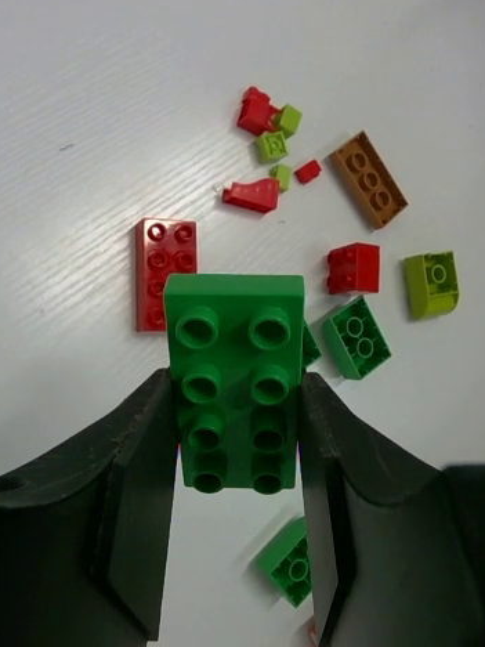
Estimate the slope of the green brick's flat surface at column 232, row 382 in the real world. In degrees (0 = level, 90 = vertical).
43°.
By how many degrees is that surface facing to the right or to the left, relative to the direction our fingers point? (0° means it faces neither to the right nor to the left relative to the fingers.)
1° left.
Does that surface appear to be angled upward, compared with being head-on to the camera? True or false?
False.
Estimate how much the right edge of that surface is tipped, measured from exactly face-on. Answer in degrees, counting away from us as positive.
-4
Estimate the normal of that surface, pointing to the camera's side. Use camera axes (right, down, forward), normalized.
[-0.04, 0.51, -0.86]
